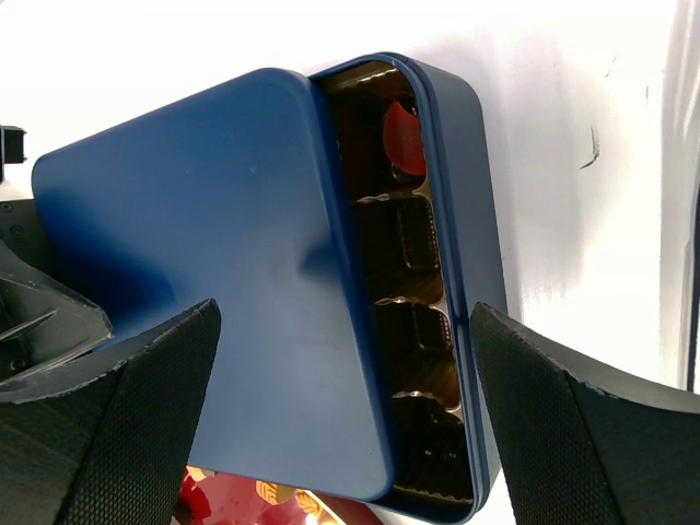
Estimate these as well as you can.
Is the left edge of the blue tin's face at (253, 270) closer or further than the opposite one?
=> further
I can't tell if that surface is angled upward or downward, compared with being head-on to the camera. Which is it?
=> down
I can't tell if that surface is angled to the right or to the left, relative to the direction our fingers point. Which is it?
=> left
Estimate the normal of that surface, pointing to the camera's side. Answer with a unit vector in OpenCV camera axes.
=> (-0.45, 0.26, -0.86)
